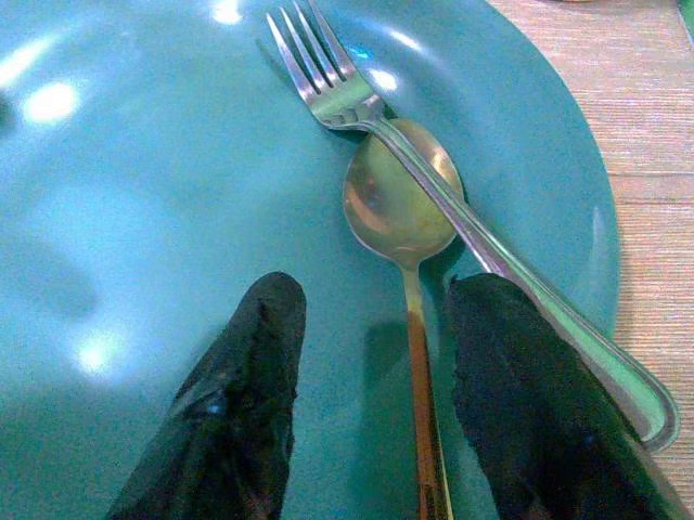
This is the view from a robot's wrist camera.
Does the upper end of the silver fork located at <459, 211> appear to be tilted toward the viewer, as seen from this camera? no
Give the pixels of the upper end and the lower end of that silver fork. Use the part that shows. <266, 15> and <679, 437>
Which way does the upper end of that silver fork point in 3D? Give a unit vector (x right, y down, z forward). x=-0.54, y=-0.72, z=0.44
